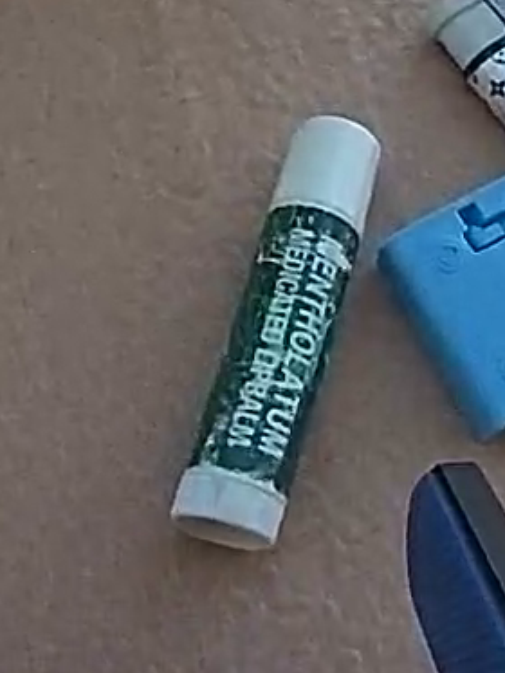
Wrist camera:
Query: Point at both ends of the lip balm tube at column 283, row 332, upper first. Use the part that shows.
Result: column 345, row 118 and column 217, row 544
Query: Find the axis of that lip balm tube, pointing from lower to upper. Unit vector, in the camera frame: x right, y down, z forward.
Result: [0.27, -0.87, 0.40]
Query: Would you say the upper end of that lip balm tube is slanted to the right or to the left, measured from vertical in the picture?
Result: right
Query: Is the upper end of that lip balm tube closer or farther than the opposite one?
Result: farther
